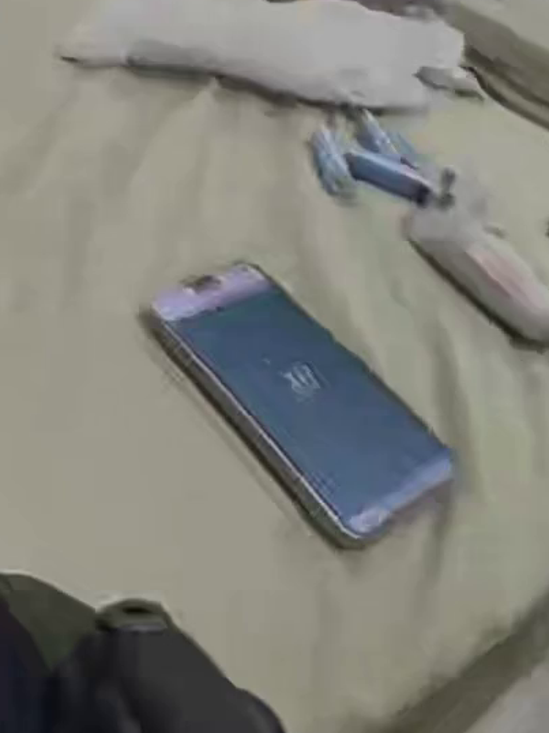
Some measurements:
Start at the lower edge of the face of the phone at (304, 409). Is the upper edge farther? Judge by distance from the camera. Yes.
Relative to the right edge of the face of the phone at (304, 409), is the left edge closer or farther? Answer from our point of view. Closer.
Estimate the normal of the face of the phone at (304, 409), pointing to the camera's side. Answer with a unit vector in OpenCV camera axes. x=0.26, y=-0.71, z=-0.65
